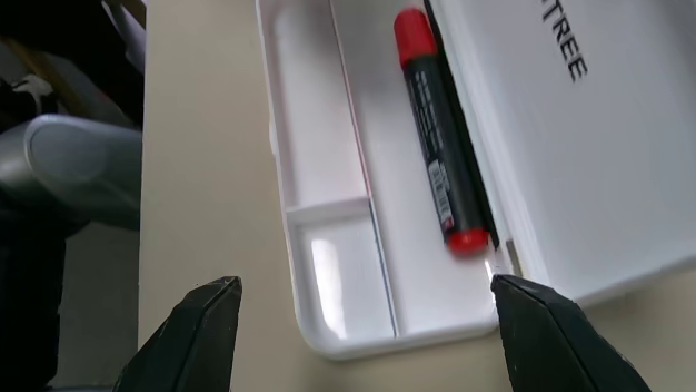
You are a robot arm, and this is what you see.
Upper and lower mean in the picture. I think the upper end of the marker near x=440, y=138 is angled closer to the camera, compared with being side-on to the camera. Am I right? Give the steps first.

Ends: upper x=407, y=8; lower x=469, y=255
Axis, lower to upper (right, down, forward): (-0.15, -0.88, 0.46)
Result: No

